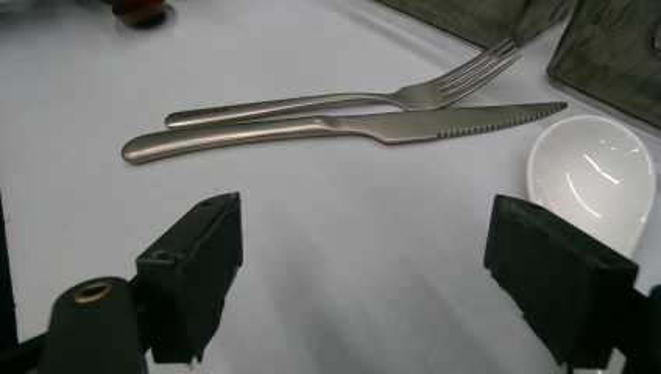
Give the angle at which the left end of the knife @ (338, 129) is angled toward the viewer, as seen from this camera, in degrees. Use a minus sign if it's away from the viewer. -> -5
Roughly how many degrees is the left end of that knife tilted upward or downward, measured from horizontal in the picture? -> 3° down
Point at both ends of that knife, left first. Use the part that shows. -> (120, 142) and (566, 115)
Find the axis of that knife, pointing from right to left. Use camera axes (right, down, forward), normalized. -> [-1.00, 0.05, 0.09]
